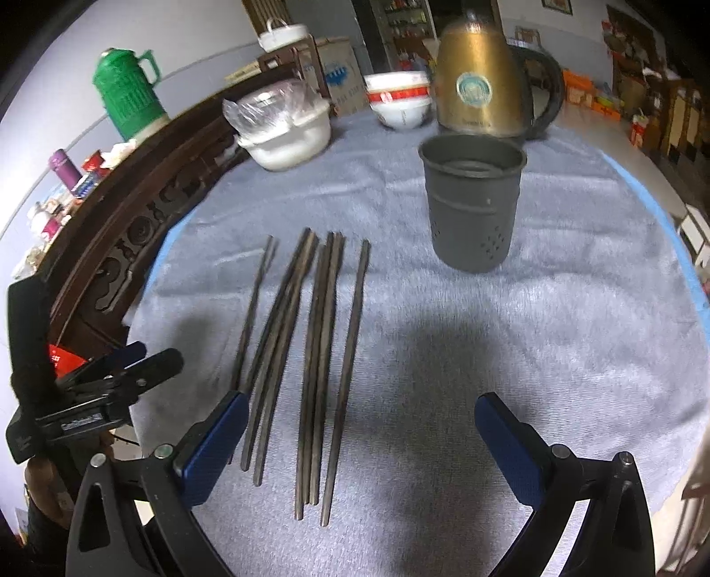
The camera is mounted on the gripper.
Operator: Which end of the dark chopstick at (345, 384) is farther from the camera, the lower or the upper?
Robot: the upper end
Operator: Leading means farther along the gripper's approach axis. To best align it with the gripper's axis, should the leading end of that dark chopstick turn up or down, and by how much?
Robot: turn it down by 46°
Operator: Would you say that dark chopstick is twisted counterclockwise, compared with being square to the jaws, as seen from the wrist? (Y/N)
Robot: N
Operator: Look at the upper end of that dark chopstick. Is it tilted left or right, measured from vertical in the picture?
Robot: right
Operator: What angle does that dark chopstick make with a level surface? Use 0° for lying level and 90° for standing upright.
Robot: 1°
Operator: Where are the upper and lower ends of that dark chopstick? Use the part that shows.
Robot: (367, 239) and (323, 526)
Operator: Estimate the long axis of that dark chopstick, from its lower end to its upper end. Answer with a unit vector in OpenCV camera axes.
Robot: x=0.13, y=-0.82, z=0.56
